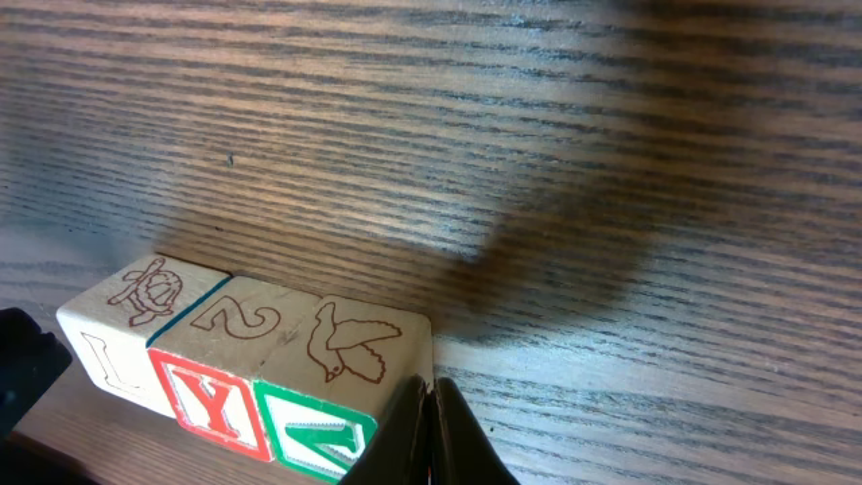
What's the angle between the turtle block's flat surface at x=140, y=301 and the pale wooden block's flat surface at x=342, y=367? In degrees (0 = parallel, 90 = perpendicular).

3°

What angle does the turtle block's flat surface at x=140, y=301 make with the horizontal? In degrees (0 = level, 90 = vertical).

89°

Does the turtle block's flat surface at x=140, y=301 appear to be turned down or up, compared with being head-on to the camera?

up

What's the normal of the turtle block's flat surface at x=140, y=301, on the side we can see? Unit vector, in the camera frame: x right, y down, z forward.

(0.03, -0.84, -0.54)

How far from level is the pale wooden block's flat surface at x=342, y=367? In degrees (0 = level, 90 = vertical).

88°

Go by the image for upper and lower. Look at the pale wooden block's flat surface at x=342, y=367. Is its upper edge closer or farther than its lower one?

farther

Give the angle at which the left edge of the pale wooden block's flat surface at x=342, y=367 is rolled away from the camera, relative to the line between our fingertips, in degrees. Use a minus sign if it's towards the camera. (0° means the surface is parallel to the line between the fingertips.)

2

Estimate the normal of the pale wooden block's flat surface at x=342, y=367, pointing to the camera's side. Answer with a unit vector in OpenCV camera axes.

(-0.02, -0.84, -0.54)

